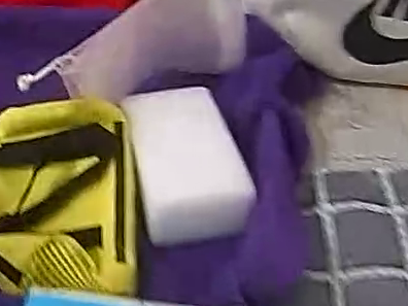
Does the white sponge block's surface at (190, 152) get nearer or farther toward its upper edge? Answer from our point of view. Farther
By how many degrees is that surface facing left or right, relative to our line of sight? 0 degrees
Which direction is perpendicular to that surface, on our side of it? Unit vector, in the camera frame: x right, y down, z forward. x=0.02, y=-0.70, z=-0.71
